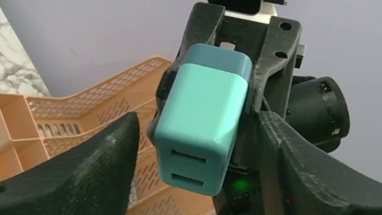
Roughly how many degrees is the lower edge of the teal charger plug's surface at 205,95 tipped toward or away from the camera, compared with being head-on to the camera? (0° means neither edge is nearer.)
35 degrees toward the camera.
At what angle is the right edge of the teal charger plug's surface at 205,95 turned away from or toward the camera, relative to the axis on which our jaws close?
5 degrees away from the camera.
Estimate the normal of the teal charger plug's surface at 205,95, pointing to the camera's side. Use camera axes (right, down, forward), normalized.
x=0.04, y=-0.55, z=-0.84
